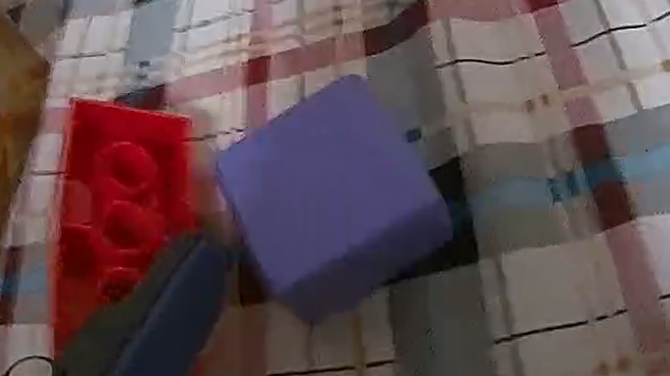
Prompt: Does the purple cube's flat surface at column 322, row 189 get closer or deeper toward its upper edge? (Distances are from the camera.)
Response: deeper

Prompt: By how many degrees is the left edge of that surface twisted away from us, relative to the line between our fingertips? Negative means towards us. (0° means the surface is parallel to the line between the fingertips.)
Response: 8

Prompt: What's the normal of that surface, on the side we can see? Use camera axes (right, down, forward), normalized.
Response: x=-0.29, y=-0.43, z=-0.85

